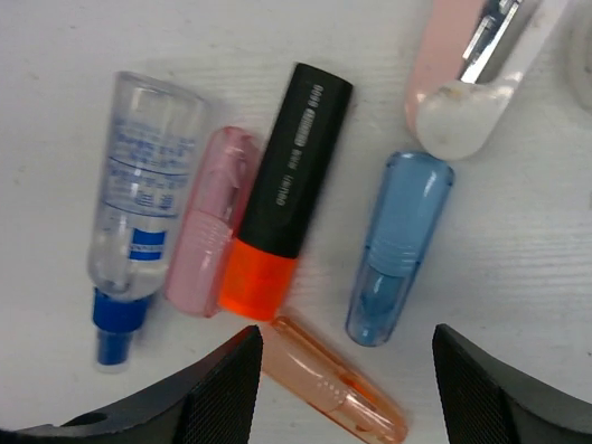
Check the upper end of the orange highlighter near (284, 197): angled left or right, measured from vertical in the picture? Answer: Right.
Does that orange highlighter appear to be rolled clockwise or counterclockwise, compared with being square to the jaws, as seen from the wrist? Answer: Clockwise.
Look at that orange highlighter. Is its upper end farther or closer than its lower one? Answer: Closer.
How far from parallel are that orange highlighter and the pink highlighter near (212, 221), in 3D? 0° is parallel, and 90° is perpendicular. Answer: 3 degrees.
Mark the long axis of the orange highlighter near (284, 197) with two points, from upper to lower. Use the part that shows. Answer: (331, 74) and (241, 314)
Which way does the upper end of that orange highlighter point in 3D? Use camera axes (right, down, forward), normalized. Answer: x=0.35, y=-0.90, z=-0.24
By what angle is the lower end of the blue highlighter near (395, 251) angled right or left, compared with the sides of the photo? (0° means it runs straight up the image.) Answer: 19 degrees left.
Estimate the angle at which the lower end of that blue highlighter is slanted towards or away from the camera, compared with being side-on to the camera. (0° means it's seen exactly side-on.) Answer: 18 degrees away from the camera.
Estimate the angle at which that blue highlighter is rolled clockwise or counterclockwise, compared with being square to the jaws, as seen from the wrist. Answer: 18 degrees clockwise.
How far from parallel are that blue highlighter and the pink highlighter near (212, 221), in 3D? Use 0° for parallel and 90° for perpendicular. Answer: 10 degrees.
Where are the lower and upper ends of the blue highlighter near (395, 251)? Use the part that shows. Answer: (362, 345) and (428, 154)
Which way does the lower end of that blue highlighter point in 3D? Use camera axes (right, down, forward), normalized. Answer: x=-0.23, y=0.92, z=0.30
